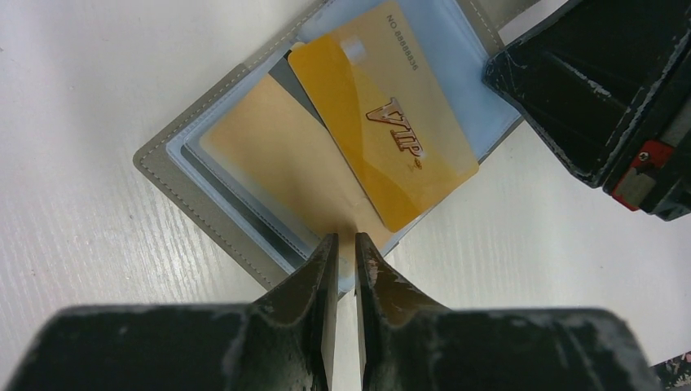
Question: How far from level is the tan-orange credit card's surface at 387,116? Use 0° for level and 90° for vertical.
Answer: 2°.

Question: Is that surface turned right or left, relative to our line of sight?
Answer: Right.

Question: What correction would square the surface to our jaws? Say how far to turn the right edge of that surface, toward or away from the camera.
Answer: Turn it toward the camera by 13°.

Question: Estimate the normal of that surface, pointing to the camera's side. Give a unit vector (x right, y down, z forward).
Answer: [0.22, 0.07, -0.97]

